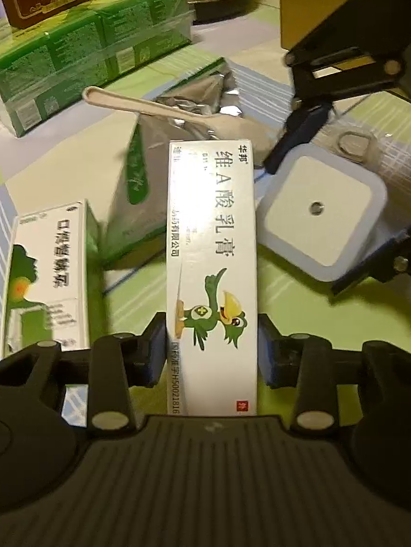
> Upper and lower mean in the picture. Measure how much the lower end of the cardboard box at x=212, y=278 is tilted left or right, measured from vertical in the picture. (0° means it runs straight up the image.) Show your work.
Ends: lower x=211, y=415; upper x=212, y=140
Result: 0°.
